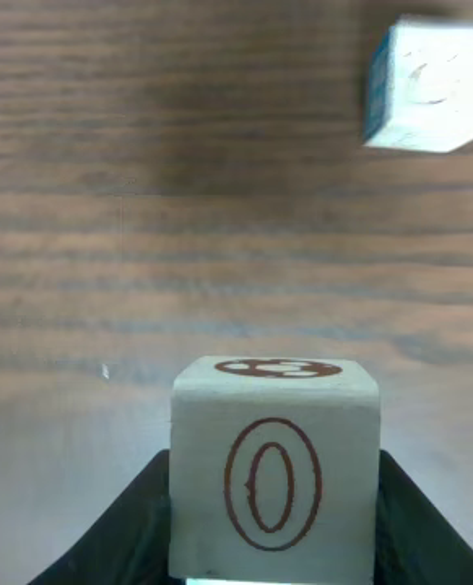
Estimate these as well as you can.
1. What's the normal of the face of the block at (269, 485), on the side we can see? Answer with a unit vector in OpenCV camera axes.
x=-0.06, y=0.03, z=-1.00
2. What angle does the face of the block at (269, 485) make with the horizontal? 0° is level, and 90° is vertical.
3°
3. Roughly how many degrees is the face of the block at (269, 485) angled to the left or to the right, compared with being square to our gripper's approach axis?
0°
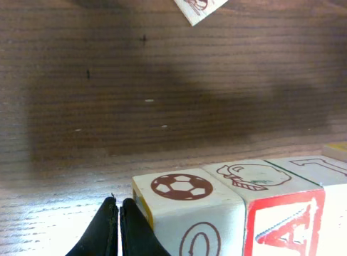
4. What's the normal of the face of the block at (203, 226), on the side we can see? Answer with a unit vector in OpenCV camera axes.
x=0.36, y=0.17, z=-0.92
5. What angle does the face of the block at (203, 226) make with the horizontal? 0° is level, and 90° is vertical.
7°
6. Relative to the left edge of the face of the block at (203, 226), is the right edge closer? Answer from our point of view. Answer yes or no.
No
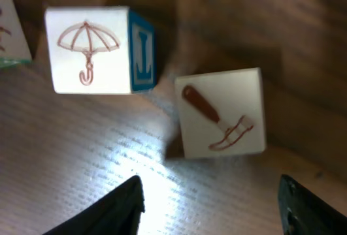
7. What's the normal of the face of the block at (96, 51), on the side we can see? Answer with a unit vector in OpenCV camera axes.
x=-0.20, y=0.19, z=-0.96
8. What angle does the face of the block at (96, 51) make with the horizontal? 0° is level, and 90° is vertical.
1°
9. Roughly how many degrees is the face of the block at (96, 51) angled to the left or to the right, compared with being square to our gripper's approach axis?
2° left
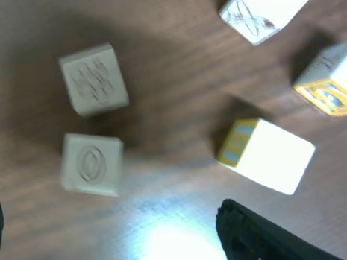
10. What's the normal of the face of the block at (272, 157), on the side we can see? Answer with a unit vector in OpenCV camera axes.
x=0.13, y=-0.04, z=-0.99
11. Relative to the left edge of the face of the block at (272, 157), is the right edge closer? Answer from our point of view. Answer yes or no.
No
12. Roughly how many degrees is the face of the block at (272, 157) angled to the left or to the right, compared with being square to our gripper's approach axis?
8° left
